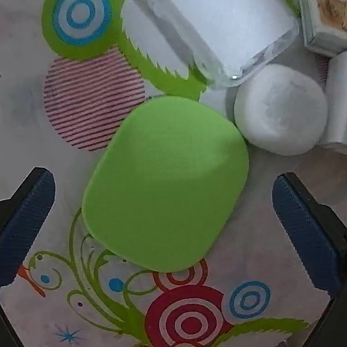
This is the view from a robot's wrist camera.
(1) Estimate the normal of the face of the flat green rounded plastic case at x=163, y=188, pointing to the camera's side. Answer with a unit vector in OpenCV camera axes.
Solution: [0.06, 0.08, -0.99]
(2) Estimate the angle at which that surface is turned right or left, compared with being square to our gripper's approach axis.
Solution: 0 degrees
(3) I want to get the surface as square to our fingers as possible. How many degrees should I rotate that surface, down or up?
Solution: Turn it 27 degrees down
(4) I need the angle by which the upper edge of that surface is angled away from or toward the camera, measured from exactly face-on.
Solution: 8 degrees toward the camera
